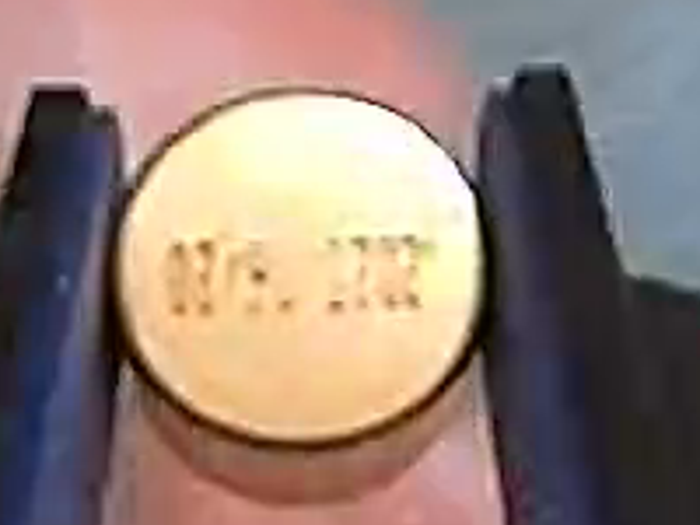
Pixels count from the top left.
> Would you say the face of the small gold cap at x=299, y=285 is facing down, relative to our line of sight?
No.
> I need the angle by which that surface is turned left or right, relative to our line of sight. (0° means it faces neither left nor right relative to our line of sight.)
0°.
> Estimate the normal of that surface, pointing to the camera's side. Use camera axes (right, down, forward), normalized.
x=0.02, y=-0.35, z=-0.94
